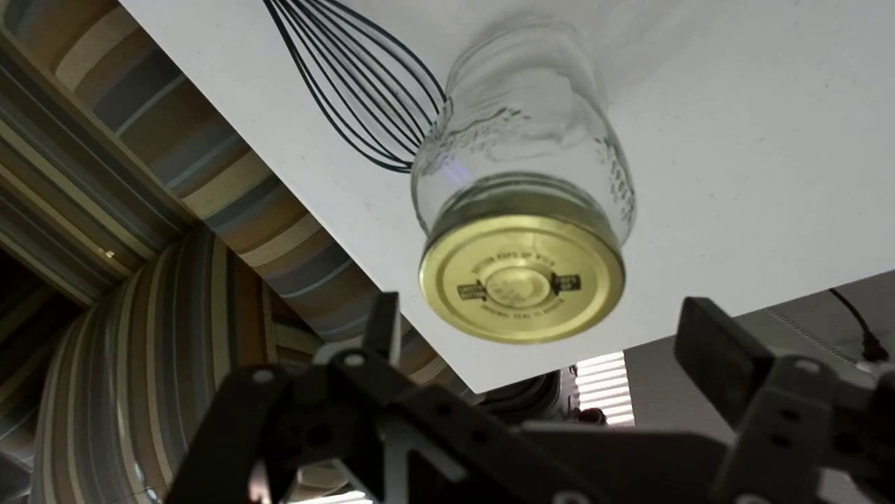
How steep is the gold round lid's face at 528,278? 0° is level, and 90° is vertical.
2 degrees
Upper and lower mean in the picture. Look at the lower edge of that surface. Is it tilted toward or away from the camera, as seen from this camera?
away
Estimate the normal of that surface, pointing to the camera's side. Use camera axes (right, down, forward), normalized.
(-0.13, 0.64, -0.76)
